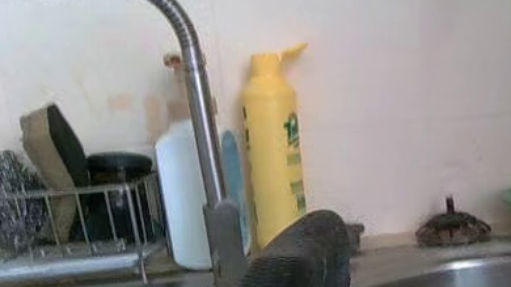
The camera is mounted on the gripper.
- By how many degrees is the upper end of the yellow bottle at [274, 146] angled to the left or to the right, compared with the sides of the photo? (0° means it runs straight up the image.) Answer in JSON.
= {"direction": "left", "degrees": 6}
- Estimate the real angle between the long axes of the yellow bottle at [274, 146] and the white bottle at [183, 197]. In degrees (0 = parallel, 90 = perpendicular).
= 5 deg
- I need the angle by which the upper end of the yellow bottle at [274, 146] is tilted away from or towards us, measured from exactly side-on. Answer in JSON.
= {"direction": "away", "degrees": 1}
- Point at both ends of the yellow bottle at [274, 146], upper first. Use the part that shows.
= [263, 44] and [284, 244]
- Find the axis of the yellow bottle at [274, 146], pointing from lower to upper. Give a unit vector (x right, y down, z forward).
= (-0.09, -1.00, 0.03)
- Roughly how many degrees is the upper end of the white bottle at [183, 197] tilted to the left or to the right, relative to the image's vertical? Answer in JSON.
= {"direction": "left", "degrees": 7}
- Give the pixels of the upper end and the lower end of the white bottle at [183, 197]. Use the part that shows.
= [174, 121] and [191, 271]
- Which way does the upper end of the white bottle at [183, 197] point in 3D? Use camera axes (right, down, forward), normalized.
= (-0.08, -1.00, -0.05)
